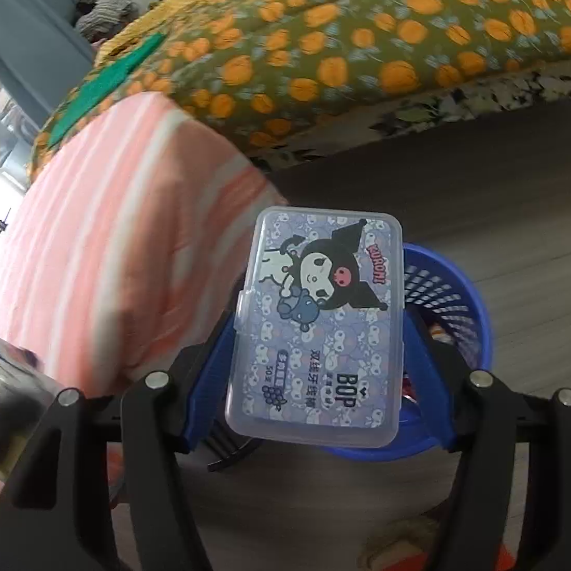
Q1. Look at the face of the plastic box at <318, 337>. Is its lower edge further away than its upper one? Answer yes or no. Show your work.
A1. Normal (right, down, forward): [-0.14, -0.34, -0.93]
Result: no

